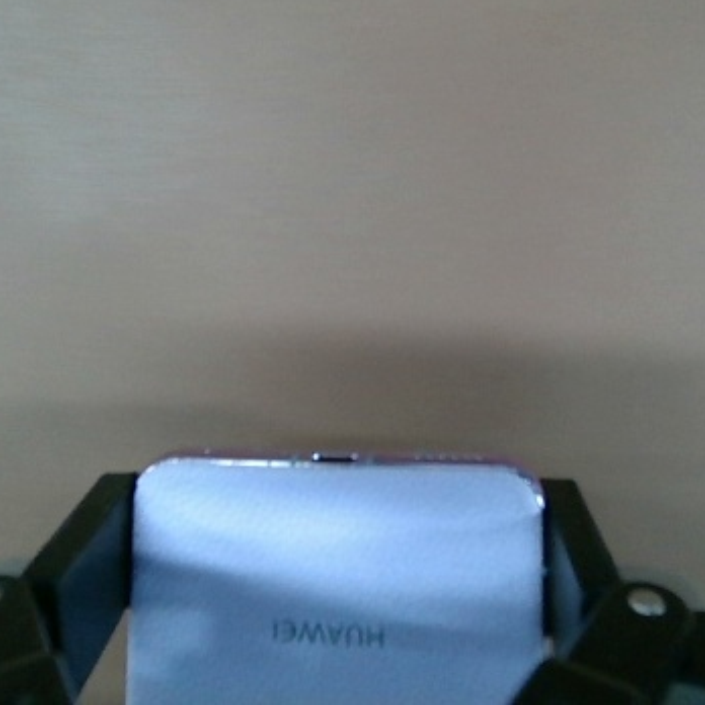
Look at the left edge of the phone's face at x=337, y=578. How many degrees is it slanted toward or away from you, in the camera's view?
9 degrees away from me

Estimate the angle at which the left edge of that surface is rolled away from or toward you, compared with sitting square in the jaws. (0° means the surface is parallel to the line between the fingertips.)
5 degrees away from me

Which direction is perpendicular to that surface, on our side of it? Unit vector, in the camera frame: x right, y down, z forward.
x=-0.13, y=0.04, z=-0.99

